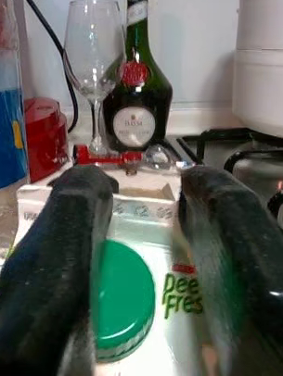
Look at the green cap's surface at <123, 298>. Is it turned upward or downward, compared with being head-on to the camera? Upward
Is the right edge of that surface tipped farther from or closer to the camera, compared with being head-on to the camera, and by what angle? Farther from the camera by 2°
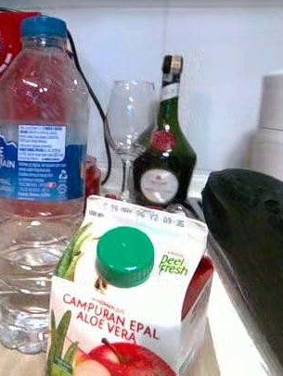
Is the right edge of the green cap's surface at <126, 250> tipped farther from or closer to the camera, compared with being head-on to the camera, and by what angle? Closer to the camera by 1°
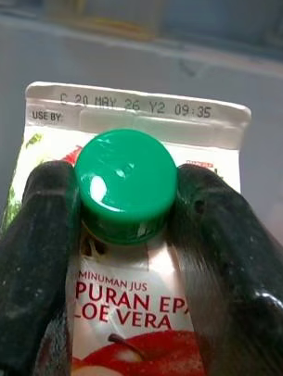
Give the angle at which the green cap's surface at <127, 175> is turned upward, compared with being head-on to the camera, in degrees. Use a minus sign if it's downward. 35
